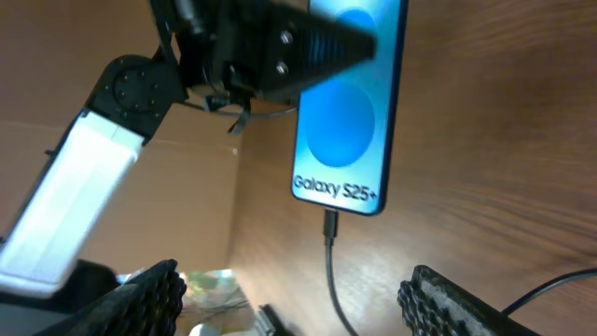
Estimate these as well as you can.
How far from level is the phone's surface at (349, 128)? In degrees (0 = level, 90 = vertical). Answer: 21°.
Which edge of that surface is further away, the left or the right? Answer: The left edge.
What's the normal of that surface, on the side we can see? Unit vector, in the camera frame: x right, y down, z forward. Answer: x=-0.66, y=0.02, z=-0.75
